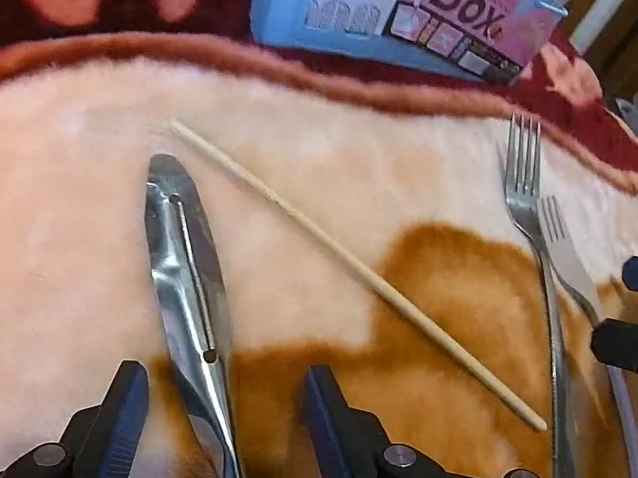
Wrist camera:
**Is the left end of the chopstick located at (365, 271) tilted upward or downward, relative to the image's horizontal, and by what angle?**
40° upward

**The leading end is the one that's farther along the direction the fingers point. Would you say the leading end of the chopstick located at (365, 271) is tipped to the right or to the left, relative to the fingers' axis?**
To the left

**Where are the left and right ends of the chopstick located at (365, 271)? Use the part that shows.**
(171, 122) and (544, 433)

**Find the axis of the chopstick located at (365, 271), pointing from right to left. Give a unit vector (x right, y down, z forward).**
[-0.78, -0.62, 0.06]

